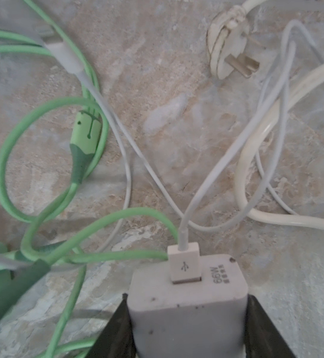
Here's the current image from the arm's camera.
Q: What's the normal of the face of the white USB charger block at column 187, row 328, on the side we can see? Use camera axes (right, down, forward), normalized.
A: (-0.05, 0.11, -0.99)
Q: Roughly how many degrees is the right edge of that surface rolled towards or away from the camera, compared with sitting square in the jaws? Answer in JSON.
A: {"direction": "away", "degrees": 5}
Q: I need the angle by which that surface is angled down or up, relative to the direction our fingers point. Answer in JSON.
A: {"direction": "up", "degrees": 17}
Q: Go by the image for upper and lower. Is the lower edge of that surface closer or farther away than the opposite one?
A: Farther away.
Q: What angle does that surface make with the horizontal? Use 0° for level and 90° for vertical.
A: 17 degrees.
